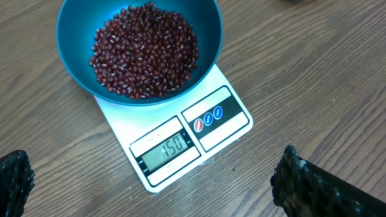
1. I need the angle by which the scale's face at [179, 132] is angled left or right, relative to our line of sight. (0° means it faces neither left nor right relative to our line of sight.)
right by 8 degrees
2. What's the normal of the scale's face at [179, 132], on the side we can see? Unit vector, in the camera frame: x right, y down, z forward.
x=0.19, y=-0.13, z=-0.97
